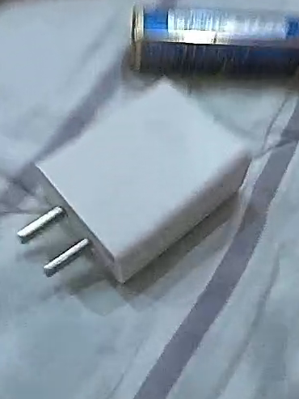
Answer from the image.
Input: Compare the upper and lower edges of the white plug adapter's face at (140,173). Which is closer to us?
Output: the lower edge
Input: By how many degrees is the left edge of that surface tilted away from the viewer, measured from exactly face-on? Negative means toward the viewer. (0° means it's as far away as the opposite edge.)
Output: -2
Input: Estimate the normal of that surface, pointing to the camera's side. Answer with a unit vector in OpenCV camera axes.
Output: x=0.05, y=-0.41, z=-0.91
